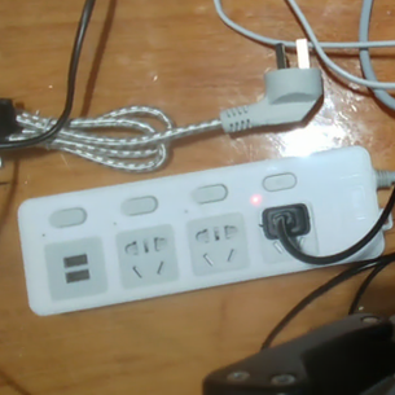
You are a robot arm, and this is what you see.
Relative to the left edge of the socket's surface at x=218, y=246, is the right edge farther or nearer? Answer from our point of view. Nearer
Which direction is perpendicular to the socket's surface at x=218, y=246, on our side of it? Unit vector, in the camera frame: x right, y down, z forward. (-0.21, -0.02, -0.98)
